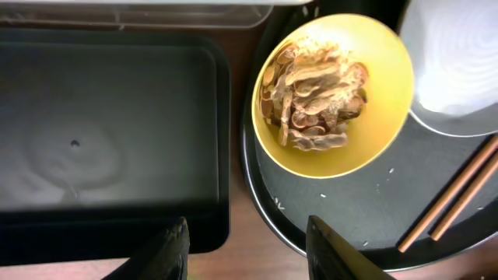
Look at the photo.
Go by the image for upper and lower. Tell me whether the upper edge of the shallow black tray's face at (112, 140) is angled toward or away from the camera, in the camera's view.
Toward.
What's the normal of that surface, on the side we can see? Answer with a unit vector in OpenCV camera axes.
(0.12, 0.37, -0.92)
